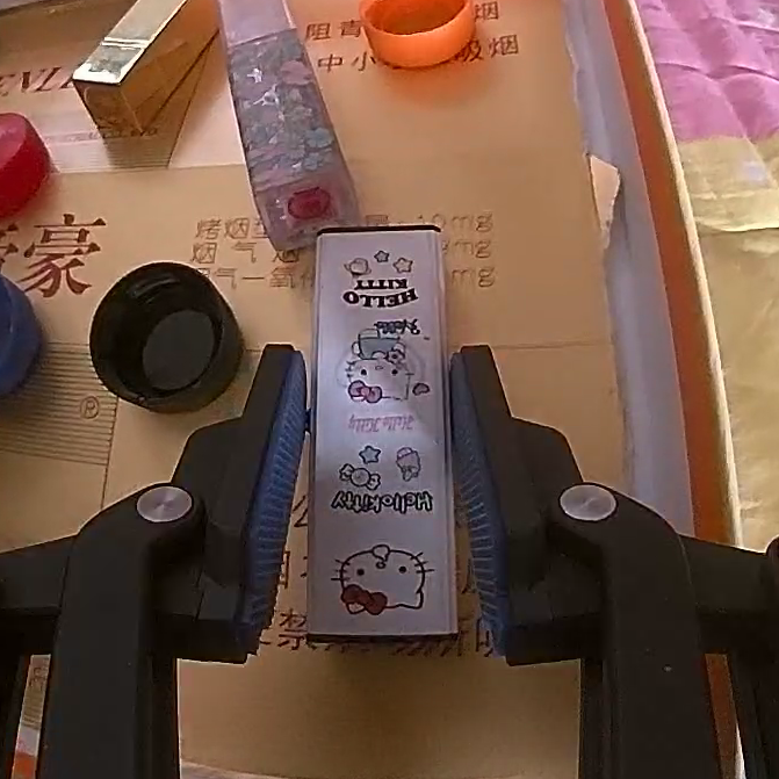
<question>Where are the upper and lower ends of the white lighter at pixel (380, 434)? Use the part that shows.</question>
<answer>(379, 224) and (381, 641)</answer>
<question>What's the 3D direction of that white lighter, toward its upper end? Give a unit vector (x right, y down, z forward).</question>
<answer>(-0.01, -0.96, 0.28)</answer>
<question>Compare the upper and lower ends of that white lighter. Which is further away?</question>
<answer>upper</answer>
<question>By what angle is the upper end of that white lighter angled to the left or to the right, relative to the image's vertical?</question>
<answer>0 degrees</answer>
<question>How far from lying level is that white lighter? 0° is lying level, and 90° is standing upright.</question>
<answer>5 degrees</answer>
